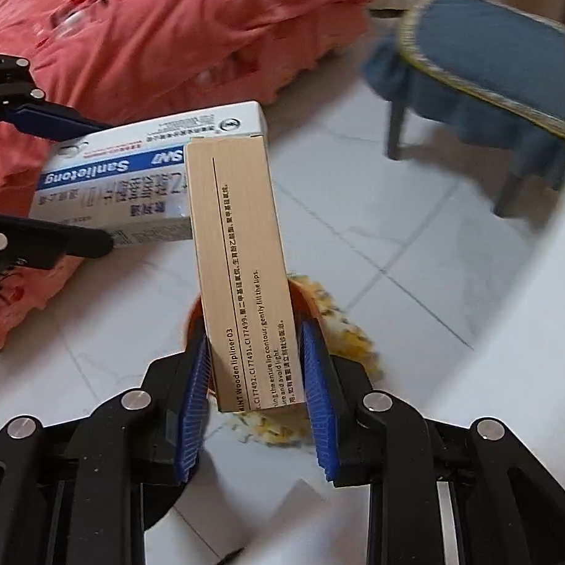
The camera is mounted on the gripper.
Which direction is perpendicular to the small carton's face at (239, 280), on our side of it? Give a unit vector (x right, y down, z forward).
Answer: (0.05, -0.07, -1.00)
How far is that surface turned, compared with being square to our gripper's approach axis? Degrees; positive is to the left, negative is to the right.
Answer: 3
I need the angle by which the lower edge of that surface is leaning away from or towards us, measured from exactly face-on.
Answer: 5 degrees towards
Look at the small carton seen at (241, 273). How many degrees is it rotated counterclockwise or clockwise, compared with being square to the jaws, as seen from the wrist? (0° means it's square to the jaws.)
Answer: 11 degrees CCW
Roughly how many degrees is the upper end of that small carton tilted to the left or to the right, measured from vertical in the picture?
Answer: 10 degrees left
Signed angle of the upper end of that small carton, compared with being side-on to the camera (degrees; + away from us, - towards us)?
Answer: 8
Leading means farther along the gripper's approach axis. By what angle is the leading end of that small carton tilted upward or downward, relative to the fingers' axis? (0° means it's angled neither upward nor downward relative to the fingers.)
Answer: 63 degrees up
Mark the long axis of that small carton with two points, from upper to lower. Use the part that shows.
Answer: (219, 136) and (265, 409)
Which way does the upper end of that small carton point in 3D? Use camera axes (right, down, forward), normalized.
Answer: (-0.18, -0.98, 0.07)
